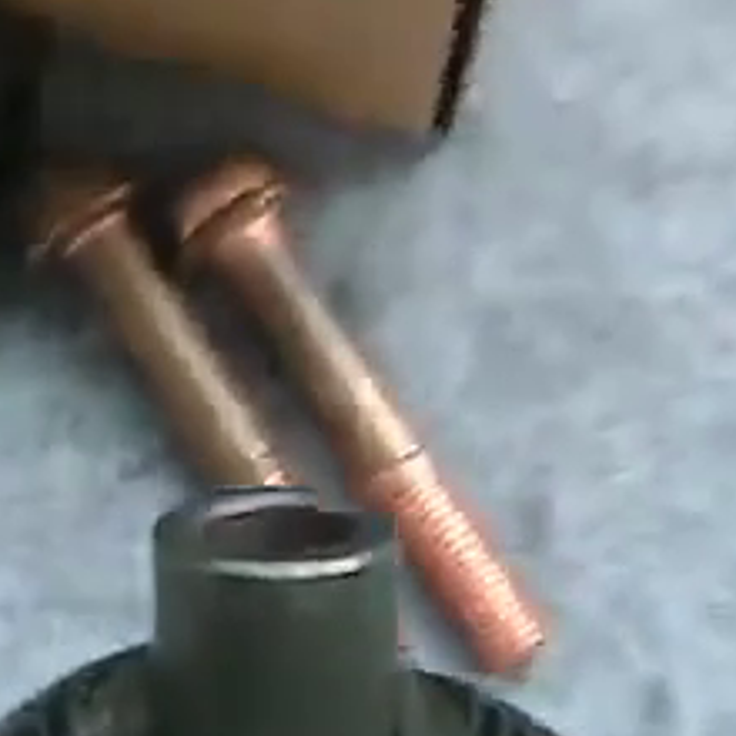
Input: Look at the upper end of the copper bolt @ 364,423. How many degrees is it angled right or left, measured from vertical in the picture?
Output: Left by 34°
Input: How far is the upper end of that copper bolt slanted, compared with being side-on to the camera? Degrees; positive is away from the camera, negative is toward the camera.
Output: 2
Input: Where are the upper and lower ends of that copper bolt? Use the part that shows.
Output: 201,180 and 527,667
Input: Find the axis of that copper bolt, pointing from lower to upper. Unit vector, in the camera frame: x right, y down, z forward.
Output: (-0.56, -0.83, 0.06)
